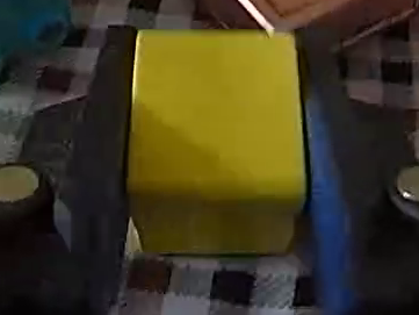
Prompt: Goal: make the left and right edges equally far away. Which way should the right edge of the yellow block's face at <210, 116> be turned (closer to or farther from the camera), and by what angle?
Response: 0 deg

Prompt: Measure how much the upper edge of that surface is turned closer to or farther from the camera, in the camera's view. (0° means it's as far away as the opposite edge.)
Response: 28 deg farther

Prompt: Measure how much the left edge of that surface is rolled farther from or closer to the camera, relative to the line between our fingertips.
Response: 1 deg farther

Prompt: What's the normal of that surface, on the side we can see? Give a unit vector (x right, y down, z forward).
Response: x=-0.01, y=-0.41, z=-0.91

